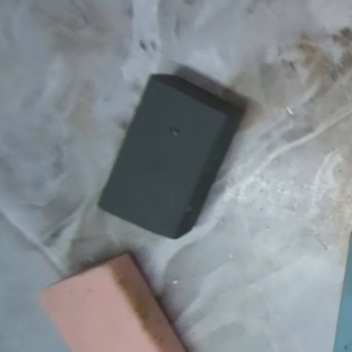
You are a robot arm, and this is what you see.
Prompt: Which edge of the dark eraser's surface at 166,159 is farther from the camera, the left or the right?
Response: The left edge

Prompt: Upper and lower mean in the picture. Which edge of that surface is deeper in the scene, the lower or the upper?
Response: The lower edge

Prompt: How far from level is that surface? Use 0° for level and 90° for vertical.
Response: 0°

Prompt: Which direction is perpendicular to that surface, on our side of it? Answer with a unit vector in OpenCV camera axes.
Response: [-0.55, 0.24, -0.80]

